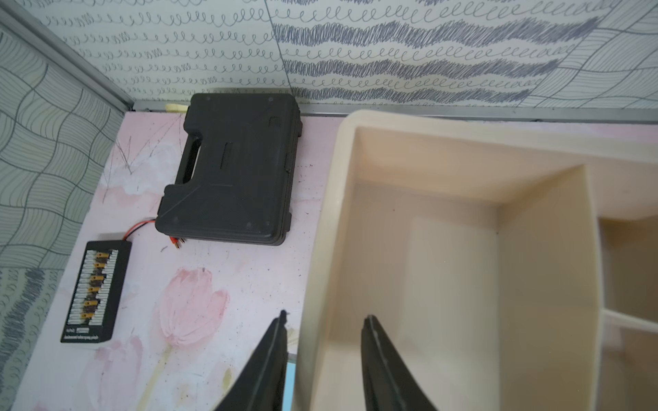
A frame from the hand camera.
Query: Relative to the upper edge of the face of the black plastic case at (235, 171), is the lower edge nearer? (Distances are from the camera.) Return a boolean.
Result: true
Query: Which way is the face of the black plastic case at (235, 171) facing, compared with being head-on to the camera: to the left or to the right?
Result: to the left
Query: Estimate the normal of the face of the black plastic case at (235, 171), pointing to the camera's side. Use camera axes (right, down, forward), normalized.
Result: [-0.08, -0.28, -0.96]
